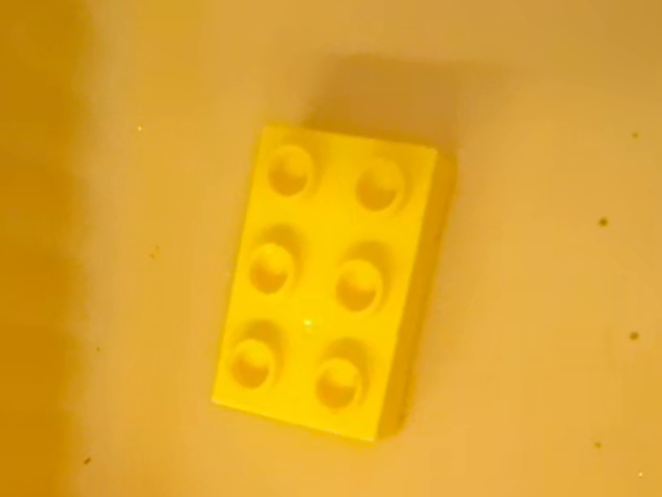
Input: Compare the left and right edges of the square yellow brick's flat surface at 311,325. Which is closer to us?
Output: right
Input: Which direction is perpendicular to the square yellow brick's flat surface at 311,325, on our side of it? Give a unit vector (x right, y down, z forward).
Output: x=-0.23, y=-0.10, z=-0.97
